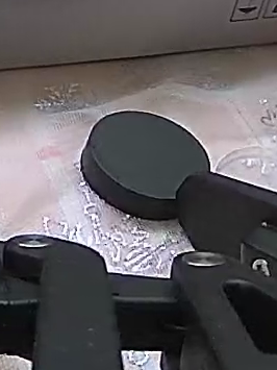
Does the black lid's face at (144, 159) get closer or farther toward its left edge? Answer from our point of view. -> closer
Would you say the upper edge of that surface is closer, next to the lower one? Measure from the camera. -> no
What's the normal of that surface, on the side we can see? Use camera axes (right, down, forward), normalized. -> x=0.26, y=-0.71, z=-0.66
